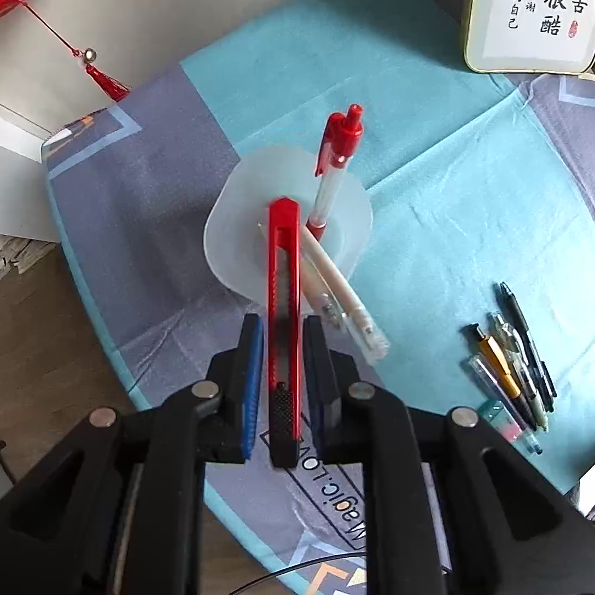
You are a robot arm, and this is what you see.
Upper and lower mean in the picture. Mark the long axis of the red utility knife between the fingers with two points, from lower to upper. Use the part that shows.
(285, 467) and (283, 197)
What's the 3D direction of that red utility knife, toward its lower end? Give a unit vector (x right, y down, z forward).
(0.02, 0.94, -0.33)
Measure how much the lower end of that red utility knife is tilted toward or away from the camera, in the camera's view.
toward by 16 degrees
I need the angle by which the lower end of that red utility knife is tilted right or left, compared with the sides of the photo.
0 degrees
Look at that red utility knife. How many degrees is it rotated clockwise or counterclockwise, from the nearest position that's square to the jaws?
counterclockwise by 1 degree
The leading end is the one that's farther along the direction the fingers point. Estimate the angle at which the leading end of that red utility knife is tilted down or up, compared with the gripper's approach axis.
up by 46 degrees
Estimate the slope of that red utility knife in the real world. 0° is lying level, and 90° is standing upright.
23 degrees
